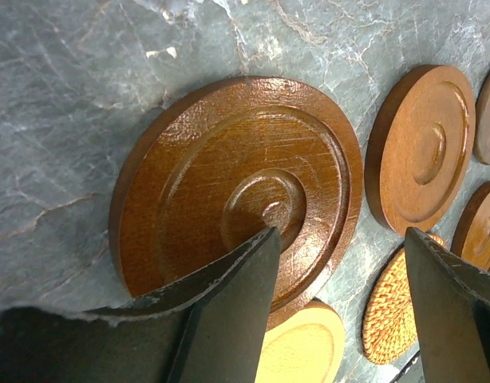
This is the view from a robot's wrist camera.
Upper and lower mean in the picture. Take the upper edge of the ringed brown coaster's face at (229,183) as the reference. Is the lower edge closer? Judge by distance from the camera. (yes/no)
no
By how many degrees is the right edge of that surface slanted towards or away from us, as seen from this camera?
28° away
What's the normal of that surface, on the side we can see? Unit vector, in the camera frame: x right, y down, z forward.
(0.49, 0.29, -0.82)
